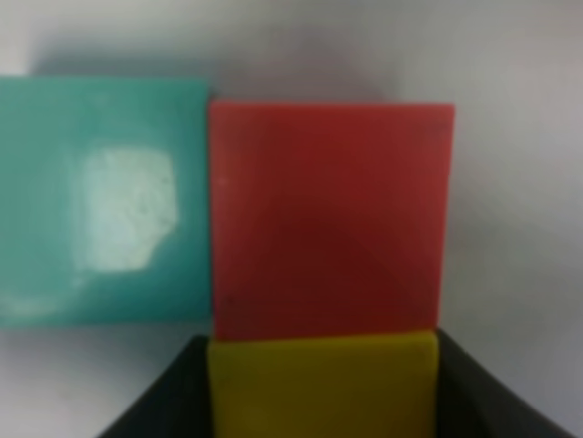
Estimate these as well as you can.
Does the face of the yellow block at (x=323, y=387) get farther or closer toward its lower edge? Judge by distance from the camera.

farther

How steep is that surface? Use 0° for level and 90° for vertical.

4 degrees

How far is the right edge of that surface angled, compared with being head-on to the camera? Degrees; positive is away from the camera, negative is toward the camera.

8

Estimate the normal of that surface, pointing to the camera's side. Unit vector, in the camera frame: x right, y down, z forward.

[0.07, 0.17, -0.98]

